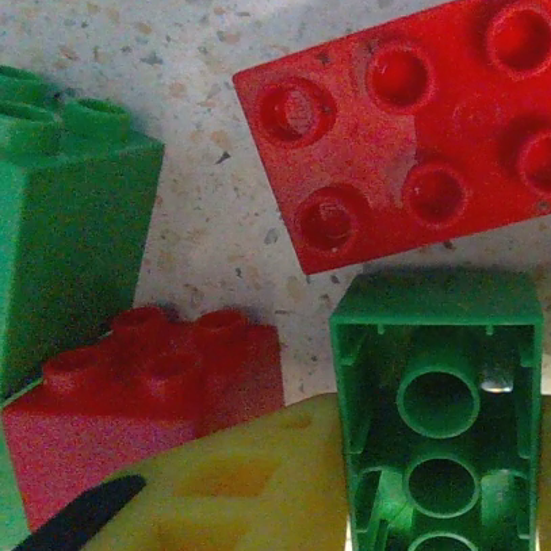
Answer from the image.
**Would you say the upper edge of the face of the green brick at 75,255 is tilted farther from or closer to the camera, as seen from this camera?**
Closer to the camera

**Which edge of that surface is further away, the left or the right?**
The right edge

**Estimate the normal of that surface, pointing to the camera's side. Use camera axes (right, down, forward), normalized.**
(0.91, 0.35, -0.23)

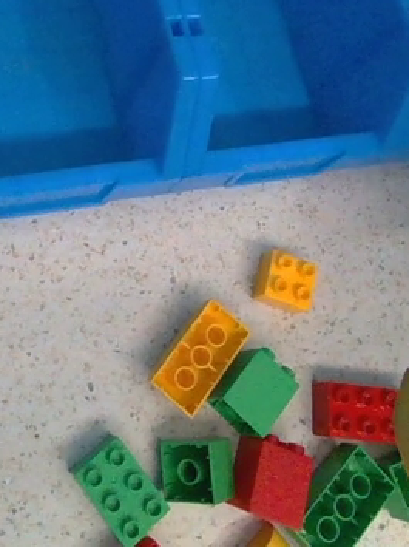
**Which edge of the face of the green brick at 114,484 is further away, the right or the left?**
The right edge

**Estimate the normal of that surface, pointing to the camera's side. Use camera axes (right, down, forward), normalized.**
(0.34, -0.20, -0.92)

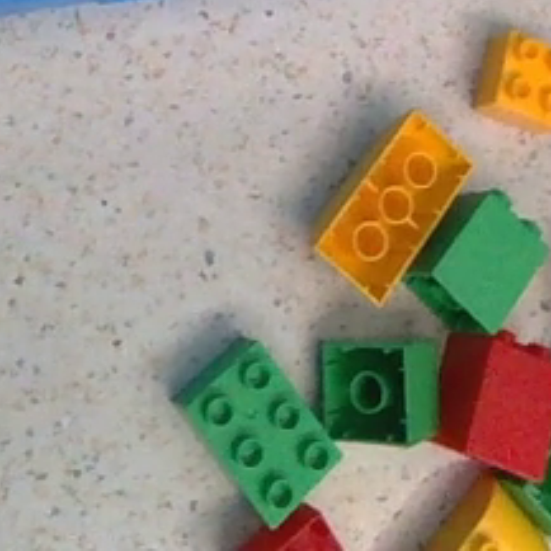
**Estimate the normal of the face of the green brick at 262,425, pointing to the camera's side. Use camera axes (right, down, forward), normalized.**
(0.29, -0.02, -0.96)

